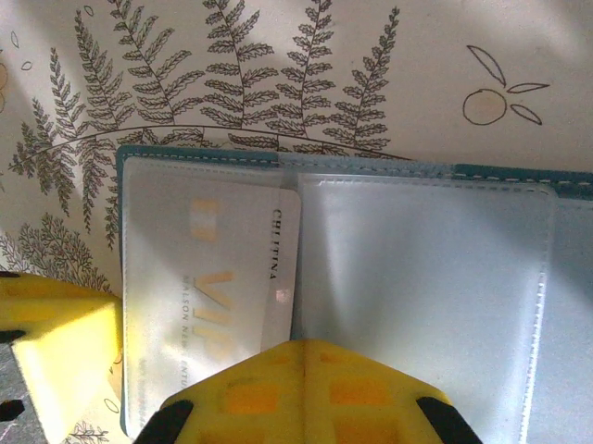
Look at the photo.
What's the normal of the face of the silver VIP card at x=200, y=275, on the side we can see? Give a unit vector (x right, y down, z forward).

(-0.37, 0.10, -0.93)

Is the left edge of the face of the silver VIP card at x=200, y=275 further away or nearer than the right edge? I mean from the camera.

further away

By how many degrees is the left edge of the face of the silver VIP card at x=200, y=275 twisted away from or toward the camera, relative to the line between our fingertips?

21 deg away from the camera

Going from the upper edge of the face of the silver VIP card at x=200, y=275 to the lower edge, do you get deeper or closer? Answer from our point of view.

deeper

